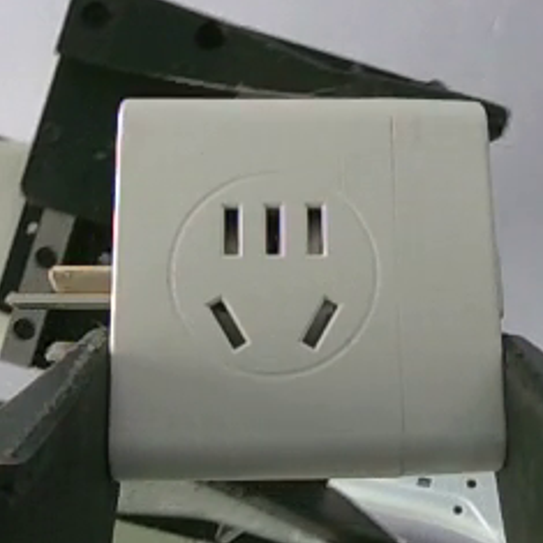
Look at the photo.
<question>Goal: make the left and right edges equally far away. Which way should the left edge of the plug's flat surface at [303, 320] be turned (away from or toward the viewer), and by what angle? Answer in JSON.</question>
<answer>{"turn": "away", "degrees": 2}</answer>
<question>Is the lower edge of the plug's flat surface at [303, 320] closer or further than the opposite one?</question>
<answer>Closer</answer>
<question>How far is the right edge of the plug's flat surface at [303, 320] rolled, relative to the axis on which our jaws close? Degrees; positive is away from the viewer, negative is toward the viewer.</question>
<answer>3</answer>
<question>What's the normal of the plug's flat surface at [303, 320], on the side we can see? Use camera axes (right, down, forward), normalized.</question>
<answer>x=0.00, y=-0.20, z=-0.98</answer>
